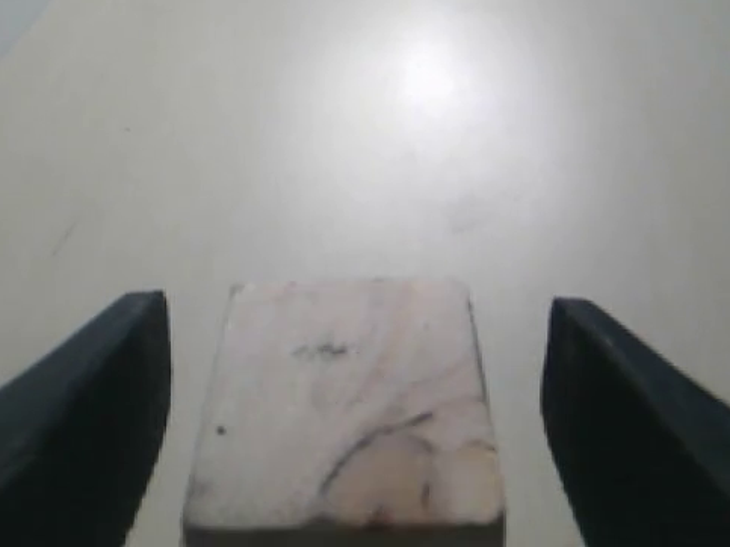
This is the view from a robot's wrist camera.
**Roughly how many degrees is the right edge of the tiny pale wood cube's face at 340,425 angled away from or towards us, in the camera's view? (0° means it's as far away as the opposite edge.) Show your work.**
Normal (right, down, forward): [-0.03, -0.67, -0.74]
Result: towards by 4°

